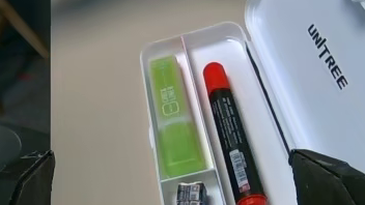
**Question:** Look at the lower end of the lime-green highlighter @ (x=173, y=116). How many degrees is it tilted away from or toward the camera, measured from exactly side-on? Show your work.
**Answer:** Ends: lower (x=183, y=175); upper (x=163, y=57)
Axis, upper to lower (right, down, forward): (0.14, 0.74, -0.65)
Result: 40° toward the camera

